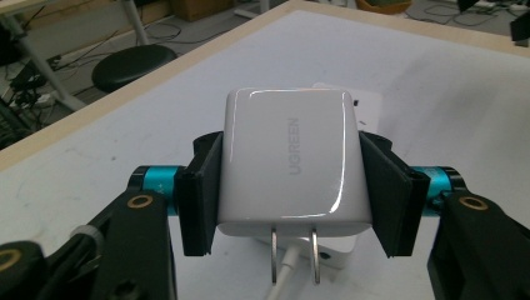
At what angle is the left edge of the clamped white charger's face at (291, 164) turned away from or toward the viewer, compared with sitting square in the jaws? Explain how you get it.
Normal (right, down, forward): (-0.02, -0.44, -0.90)
Line between the fingertips: (1.00, 0.01, 0.00)
Result: 1° away

